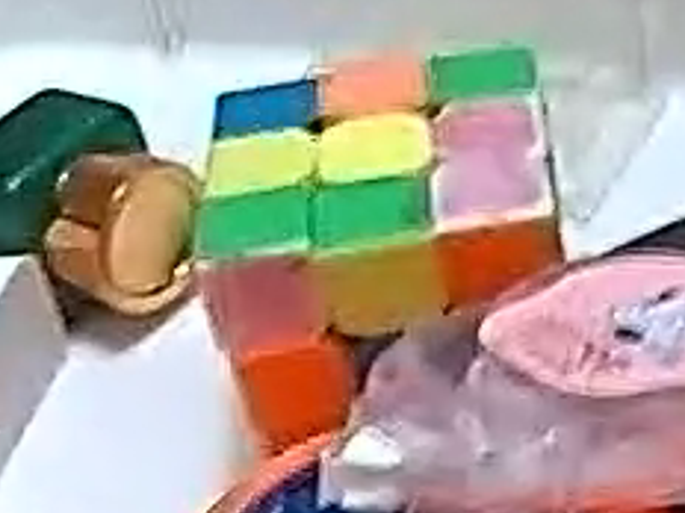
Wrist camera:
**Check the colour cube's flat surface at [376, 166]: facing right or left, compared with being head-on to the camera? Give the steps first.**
Normal (right, down, forward): (-0.19, -0.79, -0.58)
Result: Left.

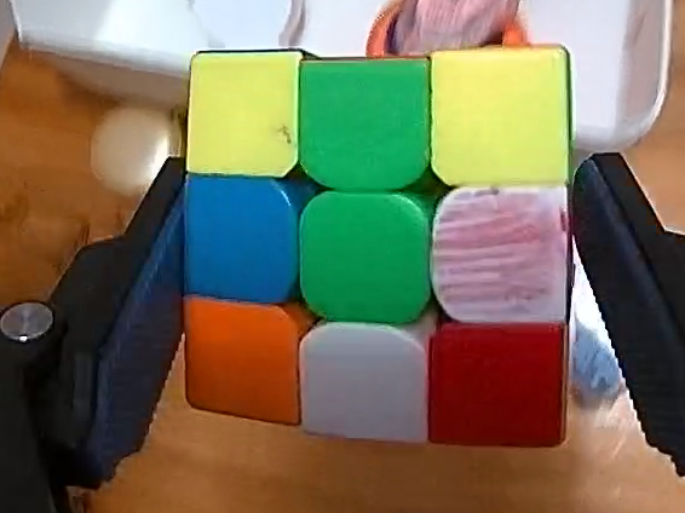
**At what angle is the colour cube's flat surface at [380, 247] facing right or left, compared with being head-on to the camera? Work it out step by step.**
Normal (right, down, forward): (-0.24, 0.07, -0.97)
Result: 11° left.

